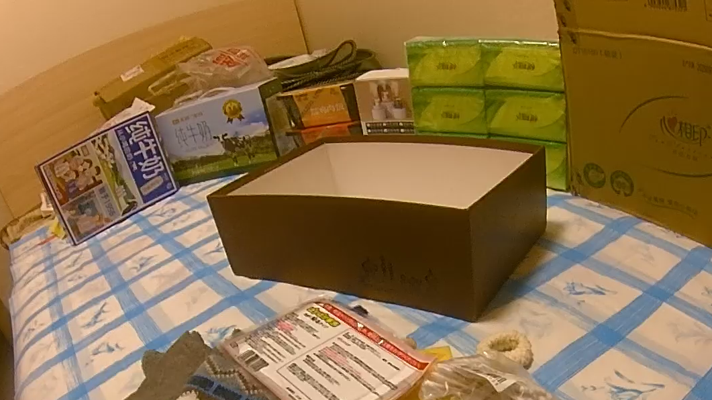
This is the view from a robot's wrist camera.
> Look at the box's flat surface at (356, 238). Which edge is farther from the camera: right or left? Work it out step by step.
Normal (right, down, forward): x=-0.55, y=0.37, z=-0.75
Result: the left edge
